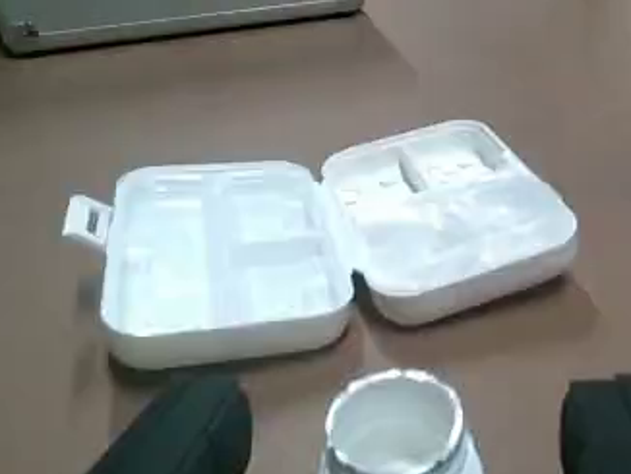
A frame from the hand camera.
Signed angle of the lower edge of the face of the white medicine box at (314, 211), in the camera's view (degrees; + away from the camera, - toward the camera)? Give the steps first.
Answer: Normal (right, down, forward): (-0.11, -0.85, -0.51)
Result: -61
